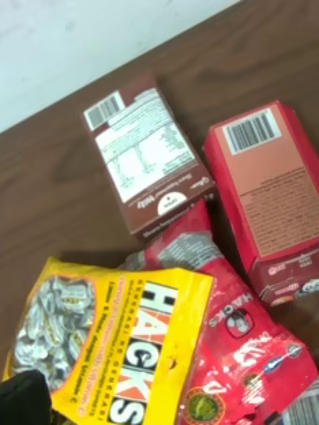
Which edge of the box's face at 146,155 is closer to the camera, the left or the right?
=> Right
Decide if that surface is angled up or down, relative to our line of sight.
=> Up
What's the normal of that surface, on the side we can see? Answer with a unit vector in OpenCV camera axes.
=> [-0.45, -0.40, -0.80]
